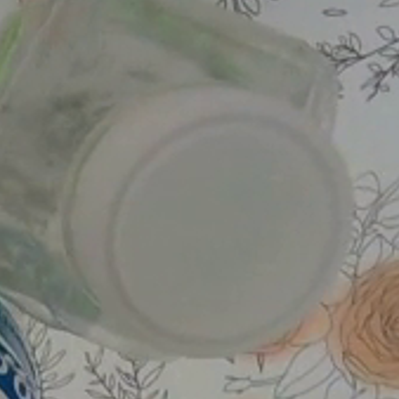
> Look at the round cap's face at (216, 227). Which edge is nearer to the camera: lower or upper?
The upper edge
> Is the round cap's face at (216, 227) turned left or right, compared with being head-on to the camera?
Right
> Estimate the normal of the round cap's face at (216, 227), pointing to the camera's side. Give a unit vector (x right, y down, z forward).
[0.21, 0.18, -0.96]
